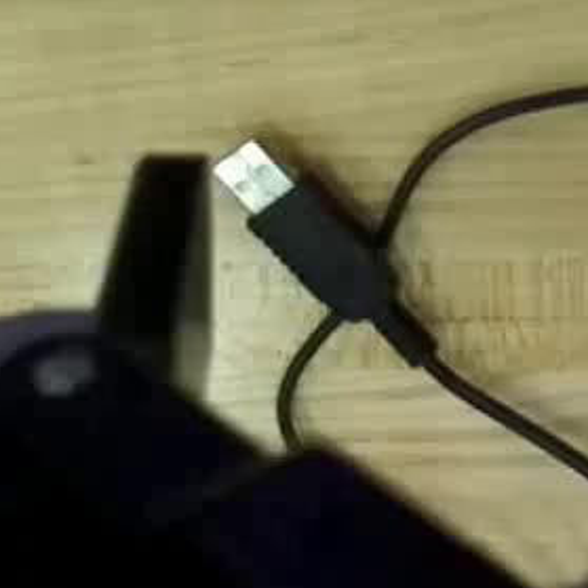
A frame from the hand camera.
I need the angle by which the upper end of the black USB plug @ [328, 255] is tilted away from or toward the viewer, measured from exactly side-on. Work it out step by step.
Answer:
Ends: upper [229, 152]; lower [430, 360]
Axis, lower to upper (right, down, forward): x=-0.68, y=-0.69, z=-0.24
Result: 14° toward the viewer
